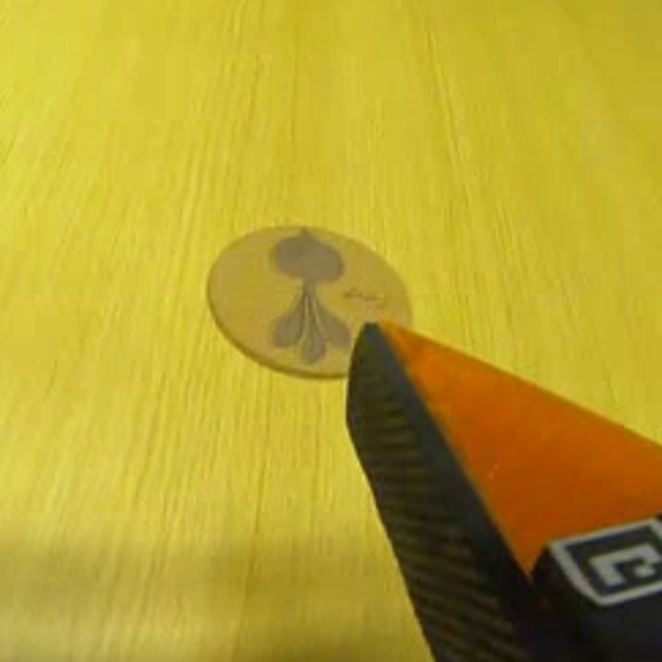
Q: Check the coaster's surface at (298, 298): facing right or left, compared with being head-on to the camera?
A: right
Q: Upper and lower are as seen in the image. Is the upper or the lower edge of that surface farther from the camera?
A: the upper edge
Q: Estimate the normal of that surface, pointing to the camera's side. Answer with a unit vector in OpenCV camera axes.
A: (0.32, -0.58, -0.75)
